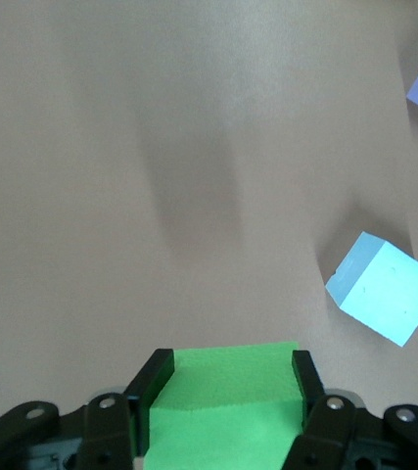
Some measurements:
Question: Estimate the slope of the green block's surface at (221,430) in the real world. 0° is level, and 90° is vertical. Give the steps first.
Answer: Normal (right, down, forward): [-0.09, 0.06, -0.99]
Up: [-0.12, 0.13, -0.98]
Result: 5 degrees

